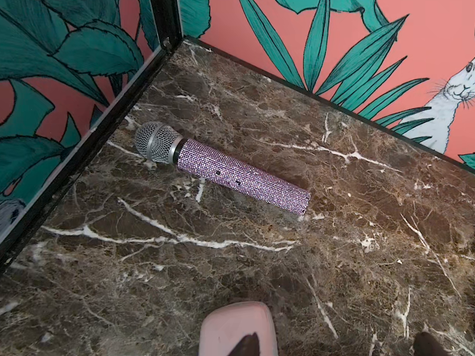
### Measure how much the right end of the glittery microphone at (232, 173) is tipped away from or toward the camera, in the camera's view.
8° toward.

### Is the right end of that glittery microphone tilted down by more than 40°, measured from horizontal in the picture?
No.

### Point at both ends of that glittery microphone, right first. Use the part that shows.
(307, 204) and (136, 132)

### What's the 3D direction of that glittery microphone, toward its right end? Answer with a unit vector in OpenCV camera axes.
[0.92, 0.37, -0.10]

